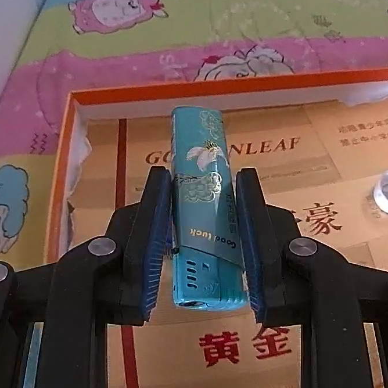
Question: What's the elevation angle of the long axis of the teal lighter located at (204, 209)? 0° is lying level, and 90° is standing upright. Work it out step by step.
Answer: Ends: upper (197, 105); lower (211, 311)
Axis, lower to upper (right, down, forward): (-0.05, -0.91, 0.42)
Up: (0.00, -0.54, -0.84)
Result: 8°.

